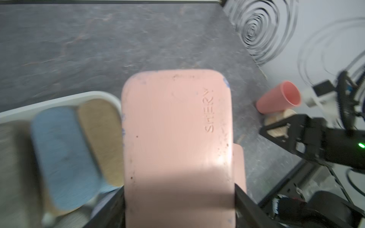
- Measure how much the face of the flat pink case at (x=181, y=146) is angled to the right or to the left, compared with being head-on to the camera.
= to the right by 4°
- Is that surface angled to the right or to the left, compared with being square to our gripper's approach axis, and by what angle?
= to the right by 5°
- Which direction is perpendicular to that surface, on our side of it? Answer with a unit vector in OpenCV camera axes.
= [0.08, -0.05, -1.00]
